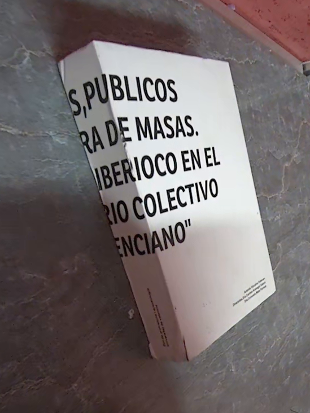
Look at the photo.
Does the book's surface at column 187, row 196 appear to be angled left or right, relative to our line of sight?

right

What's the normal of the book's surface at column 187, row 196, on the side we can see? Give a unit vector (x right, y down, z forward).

[0.67, -0.16, -0.72]

